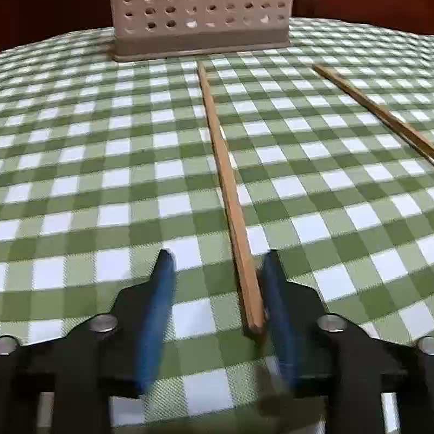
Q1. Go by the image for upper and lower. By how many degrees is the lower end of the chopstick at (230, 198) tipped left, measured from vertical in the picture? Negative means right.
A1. -12

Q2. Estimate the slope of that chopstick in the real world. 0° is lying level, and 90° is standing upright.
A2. 0°

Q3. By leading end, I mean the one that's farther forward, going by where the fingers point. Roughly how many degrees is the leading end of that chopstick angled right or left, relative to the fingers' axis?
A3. 8° left

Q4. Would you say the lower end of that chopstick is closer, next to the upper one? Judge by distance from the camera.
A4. yes

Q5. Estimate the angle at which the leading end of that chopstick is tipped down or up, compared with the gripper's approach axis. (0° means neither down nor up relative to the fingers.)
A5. 25° up

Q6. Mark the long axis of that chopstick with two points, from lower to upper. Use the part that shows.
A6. (259, 334) and (200, 63)

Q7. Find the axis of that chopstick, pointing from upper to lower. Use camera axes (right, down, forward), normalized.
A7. (0.12, 0.73, -0.67)

